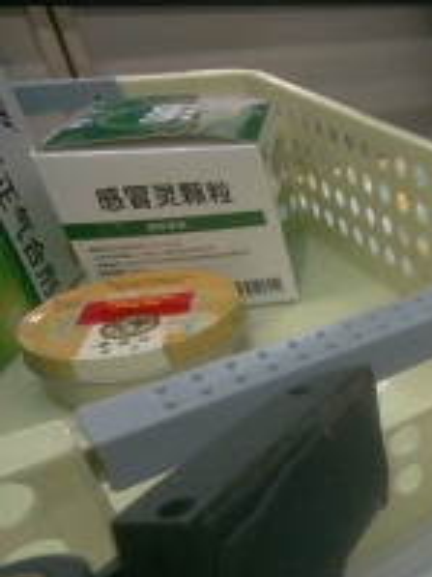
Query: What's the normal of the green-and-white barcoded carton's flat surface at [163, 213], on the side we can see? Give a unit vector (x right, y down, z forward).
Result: x=-0.15, y=0.47, z=-0.87
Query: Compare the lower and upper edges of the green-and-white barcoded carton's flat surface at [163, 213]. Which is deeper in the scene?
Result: the lower edge
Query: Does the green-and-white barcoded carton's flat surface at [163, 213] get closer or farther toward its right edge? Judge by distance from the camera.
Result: closer
